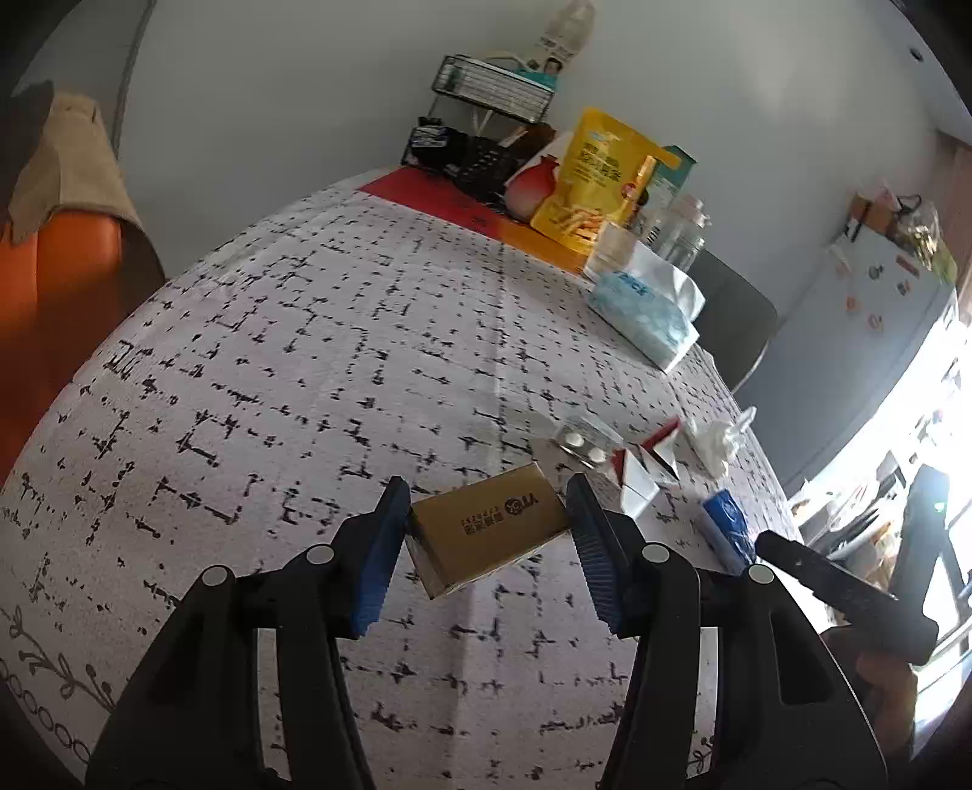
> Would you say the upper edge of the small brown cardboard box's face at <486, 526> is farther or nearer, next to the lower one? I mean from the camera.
Farther
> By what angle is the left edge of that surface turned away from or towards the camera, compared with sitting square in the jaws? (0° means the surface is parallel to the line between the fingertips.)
14 degrees towards the camera
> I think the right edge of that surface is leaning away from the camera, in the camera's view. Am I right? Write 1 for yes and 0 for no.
1
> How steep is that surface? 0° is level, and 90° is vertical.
9 degrees
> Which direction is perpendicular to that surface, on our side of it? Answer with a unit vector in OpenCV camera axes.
x=0.26, y=-0.67, z=-0.69
